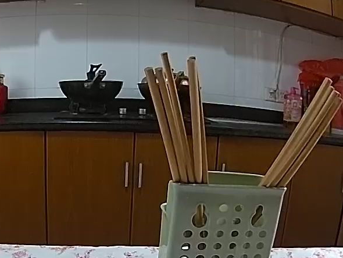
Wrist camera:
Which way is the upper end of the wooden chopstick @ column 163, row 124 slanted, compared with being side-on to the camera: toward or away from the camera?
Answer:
toward the camera
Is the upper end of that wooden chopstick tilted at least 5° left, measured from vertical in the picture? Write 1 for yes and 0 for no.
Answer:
1
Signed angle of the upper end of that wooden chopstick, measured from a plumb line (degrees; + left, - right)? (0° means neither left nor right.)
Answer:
17
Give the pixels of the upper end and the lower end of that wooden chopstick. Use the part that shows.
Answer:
column 148, row 67 and column 177, row 181
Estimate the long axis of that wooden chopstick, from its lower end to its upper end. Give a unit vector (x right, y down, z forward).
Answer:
x=-0.19, y=-0.84, z=-0.50
